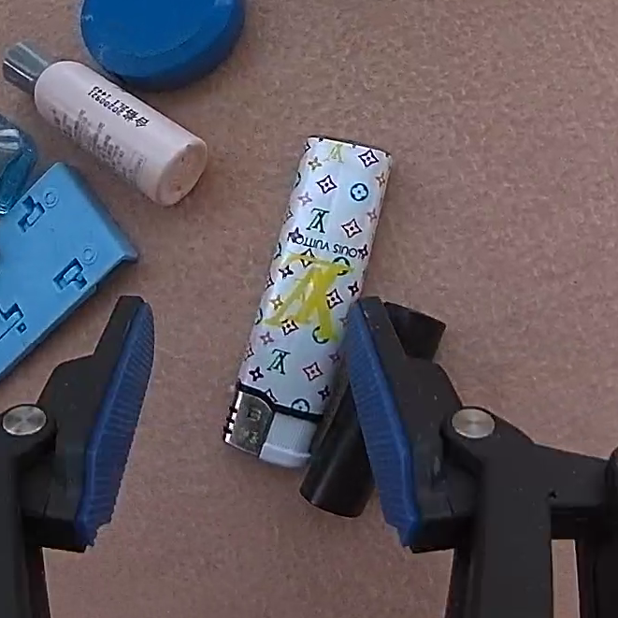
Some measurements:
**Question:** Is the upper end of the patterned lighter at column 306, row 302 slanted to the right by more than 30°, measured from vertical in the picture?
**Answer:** Nope

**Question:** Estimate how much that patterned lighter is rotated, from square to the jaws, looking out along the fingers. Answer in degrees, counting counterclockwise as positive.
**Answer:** -19

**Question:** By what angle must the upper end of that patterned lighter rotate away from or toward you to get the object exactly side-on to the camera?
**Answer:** Turn it 1° away from me

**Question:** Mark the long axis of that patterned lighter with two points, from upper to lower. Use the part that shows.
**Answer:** column 352, row 141 and column 255, row 460

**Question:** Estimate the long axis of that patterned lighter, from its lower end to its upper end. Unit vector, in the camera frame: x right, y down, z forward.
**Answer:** [0.28, -0.96, -0.02]

